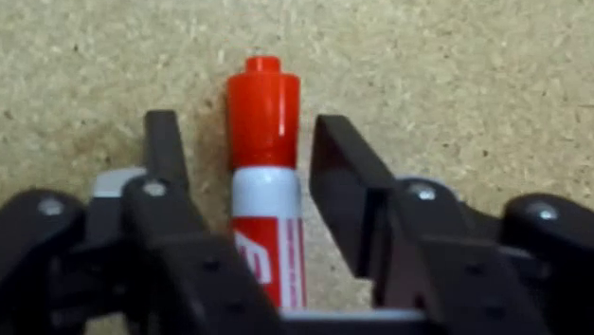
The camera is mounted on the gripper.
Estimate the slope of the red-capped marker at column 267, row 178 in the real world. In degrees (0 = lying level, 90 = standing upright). 4 degrees
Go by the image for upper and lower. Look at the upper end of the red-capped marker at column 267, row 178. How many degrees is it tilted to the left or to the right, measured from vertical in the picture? 4 degrees left
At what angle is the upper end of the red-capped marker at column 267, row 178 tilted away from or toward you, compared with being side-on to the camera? 8 degrees away
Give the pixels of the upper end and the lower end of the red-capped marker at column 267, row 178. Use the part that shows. column 258, row 56 and column 276, row 308
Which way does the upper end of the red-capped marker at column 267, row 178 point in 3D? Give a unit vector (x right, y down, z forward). [-0.06, -0.99, 0.15]
